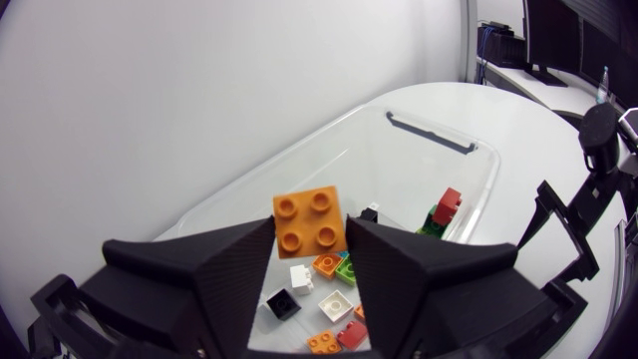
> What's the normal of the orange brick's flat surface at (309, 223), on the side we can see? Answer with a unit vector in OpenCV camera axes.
(-0.01, -0.28, -0.96)
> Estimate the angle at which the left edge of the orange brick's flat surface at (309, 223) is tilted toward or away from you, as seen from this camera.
3° away
